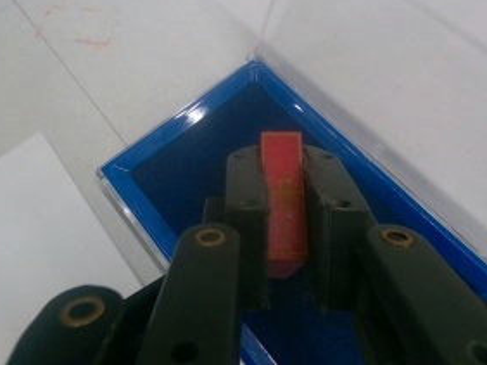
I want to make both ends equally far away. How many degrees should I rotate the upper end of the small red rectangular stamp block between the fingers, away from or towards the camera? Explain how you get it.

Ends: upper (280, 131); lower (291, 277)
Axis, lower to upper (right, down, forward): [-0.02, -0.92, 0.39]
Result: Turn it towards the camera by 21 degrees

